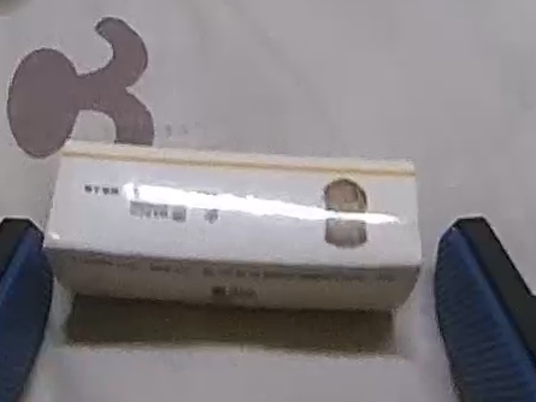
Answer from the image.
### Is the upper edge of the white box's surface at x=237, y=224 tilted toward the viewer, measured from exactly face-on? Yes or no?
No

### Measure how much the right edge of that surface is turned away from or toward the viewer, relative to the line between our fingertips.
0 deg

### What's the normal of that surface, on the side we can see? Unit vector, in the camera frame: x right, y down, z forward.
x=0.04, y=-0.44, z=-0.90

